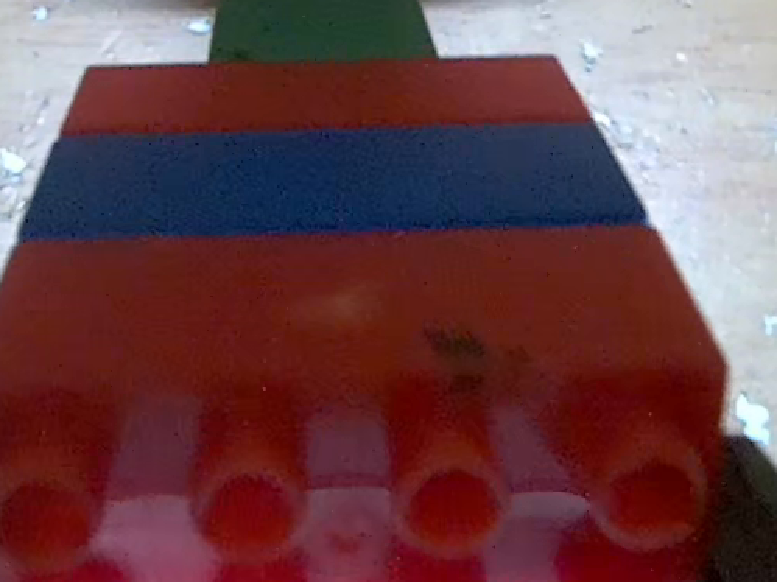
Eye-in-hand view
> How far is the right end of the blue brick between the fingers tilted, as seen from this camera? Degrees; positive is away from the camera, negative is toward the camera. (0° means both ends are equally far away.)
3
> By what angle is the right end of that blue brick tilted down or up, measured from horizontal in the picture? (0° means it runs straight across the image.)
up by 3 deg
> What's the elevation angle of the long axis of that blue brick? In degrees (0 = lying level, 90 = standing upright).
0 deg
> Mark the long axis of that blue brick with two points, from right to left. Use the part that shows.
column 640, row 167 and column 22, row 197
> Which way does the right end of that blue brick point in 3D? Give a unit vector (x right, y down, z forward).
(0.99, -0.06, 0.10)
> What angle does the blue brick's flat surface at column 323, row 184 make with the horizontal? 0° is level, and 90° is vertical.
85 deg
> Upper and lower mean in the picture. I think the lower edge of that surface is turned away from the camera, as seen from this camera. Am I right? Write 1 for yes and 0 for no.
0
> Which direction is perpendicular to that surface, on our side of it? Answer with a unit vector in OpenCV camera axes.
(0.02, -0.77, -0.64)
